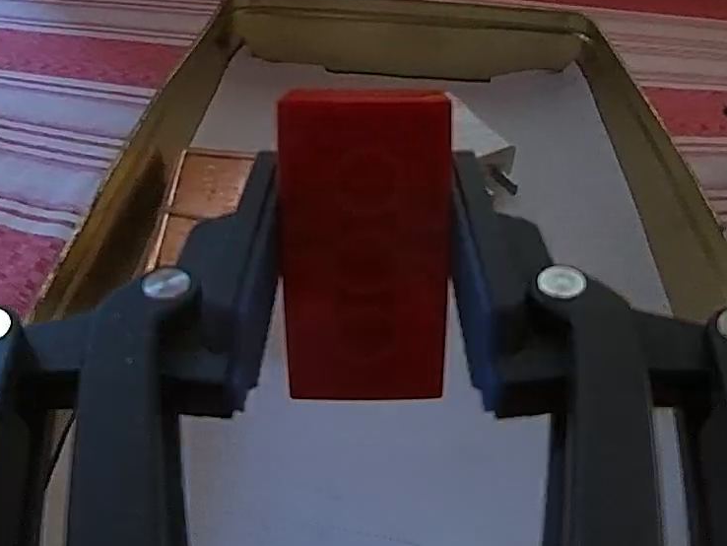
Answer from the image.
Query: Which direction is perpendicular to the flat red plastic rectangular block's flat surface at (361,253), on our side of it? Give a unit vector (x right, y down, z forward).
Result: x=0.02, y=0.43, z=-0.90
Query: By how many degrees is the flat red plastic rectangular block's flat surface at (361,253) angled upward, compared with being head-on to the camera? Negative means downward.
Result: -24
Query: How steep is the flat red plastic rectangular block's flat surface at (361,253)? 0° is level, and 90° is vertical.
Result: 67°.
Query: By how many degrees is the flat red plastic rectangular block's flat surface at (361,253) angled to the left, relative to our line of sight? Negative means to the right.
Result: -1
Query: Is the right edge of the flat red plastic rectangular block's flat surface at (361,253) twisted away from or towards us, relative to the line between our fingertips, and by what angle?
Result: 0°.
